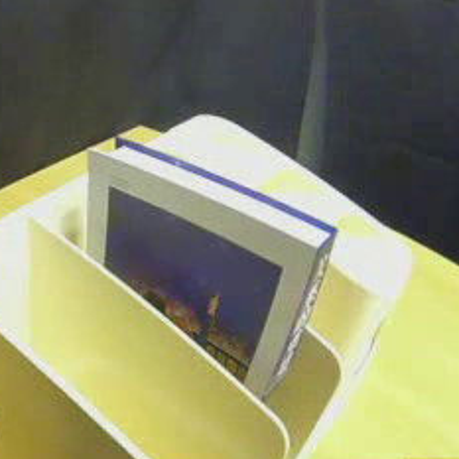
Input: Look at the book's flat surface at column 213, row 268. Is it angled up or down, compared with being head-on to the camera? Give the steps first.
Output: Normal (right, down, forward): (-0.50, 0.37, -0.78)
Result: down
